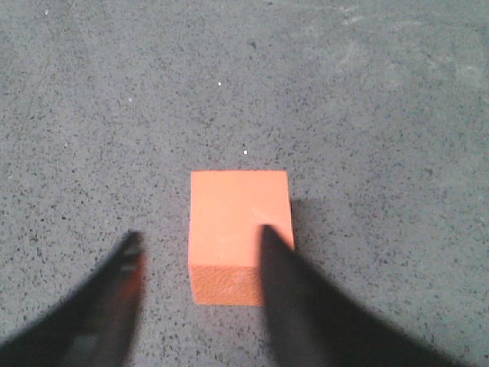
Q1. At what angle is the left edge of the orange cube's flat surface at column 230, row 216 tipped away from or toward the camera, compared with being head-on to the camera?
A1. 1 degree toward

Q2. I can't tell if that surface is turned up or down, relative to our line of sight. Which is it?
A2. Up

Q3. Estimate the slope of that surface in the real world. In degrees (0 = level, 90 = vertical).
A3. 1 degree

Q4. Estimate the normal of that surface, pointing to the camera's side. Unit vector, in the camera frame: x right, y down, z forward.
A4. (0.04, -0.57, -0.82)

